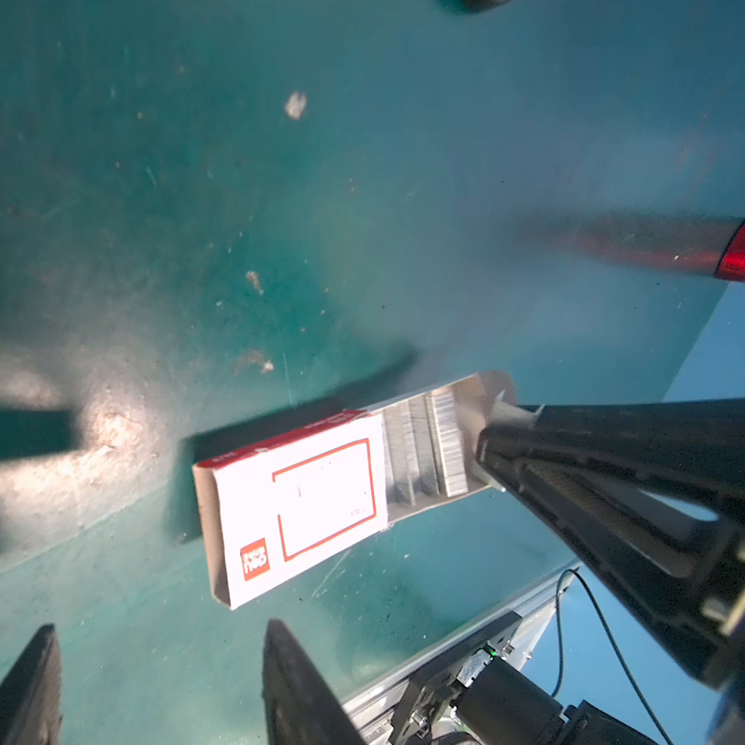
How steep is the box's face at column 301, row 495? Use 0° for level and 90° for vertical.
13°
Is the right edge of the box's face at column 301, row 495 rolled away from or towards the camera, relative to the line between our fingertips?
away
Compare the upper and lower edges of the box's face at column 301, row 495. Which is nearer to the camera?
upper
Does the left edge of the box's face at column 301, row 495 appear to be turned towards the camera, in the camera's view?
yes
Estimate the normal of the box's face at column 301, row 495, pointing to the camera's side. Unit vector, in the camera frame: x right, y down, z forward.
(0.79, 0.18, -0.59)
